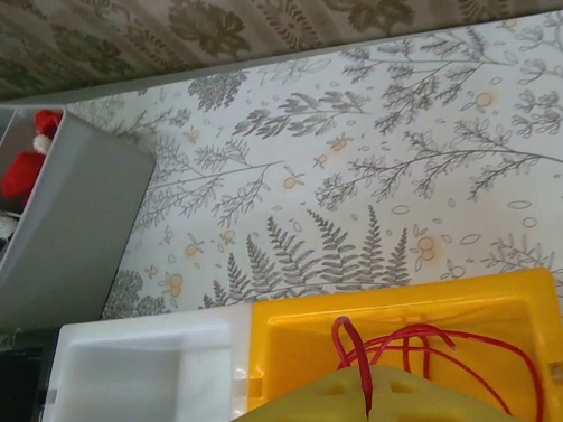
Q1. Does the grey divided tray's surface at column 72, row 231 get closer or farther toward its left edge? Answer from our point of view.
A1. closer

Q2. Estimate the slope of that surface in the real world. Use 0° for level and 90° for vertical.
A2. 87°

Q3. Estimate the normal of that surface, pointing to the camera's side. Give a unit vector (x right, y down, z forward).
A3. [0.83, 0.12, -0.54]

